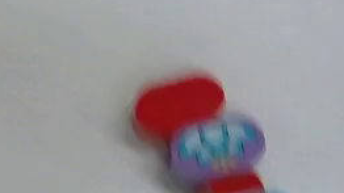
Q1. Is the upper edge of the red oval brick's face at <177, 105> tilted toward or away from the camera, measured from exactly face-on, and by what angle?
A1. 19 degrees away

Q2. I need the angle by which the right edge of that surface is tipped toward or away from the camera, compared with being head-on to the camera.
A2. 8 degrees away

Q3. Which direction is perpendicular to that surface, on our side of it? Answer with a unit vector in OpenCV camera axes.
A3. x=0.12, y=-0.34, z=-0.93

